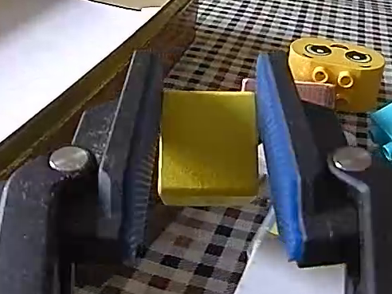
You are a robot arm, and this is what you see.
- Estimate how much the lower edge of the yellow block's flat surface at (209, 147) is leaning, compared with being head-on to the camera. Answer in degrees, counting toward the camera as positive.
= 8
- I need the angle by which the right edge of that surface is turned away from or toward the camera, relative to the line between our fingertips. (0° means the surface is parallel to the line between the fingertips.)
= 0°.
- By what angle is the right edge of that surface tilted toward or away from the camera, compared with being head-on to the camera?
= 0°.
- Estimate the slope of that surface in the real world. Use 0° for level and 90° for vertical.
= 44°.
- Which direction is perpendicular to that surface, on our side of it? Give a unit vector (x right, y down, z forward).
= [-0.02, -0.13, -0.99]
